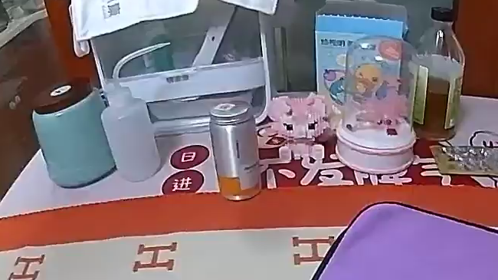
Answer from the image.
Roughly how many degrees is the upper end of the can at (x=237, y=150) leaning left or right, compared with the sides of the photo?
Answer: 7 degrees left.
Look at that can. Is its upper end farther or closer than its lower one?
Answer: Closer.
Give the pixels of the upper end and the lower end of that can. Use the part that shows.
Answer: (x=231, y=101) and (x=243, y=199)
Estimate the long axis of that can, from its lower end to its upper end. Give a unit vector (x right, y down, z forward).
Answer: x=-0.10, y=-0.92, z=-0.38
